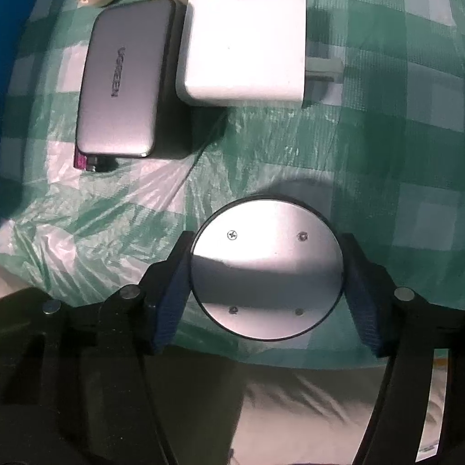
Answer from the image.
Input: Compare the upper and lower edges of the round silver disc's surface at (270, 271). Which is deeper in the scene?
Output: Lower.
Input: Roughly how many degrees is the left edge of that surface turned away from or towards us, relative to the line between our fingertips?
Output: Away by 3°.
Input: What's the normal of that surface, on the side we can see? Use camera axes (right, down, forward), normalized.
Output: [-0.17, 0.12, -0.98]
